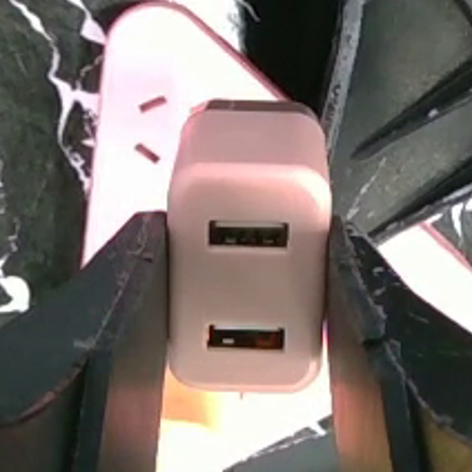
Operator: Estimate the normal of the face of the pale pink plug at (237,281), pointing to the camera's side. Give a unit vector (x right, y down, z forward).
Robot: (-0.03, 0.45, -0.89)
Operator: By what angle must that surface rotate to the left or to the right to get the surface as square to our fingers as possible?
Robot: 0°
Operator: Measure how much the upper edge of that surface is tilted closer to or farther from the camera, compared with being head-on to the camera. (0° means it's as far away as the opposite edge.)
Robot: closer to the camera by 30°
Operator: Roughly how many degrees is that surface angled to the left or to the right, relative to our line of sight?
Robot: to the left by 2°
